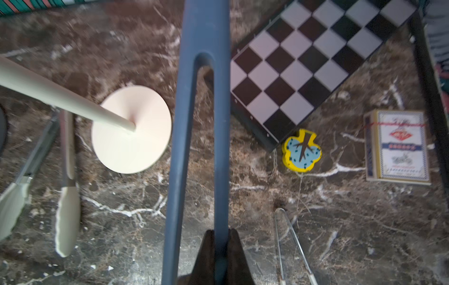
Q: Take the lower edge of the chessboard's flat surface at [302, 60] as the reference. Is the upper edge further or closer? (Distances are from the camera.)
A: further
